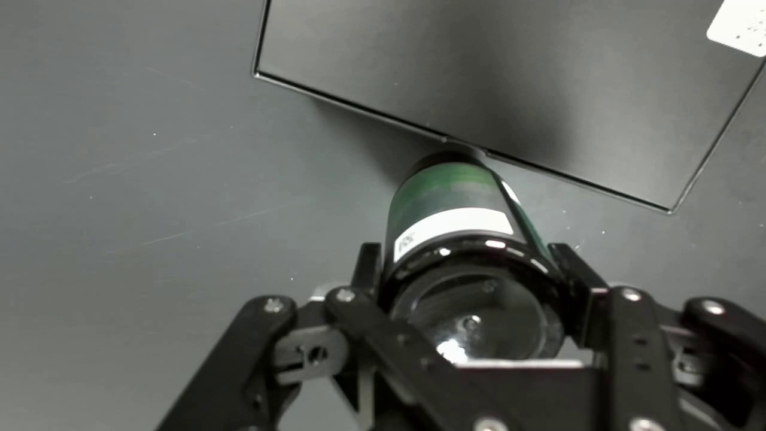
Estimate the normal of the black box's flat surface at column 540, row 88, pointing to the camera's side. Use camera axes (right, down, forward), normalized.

x=-0.11, y=0.34, z=-0.93

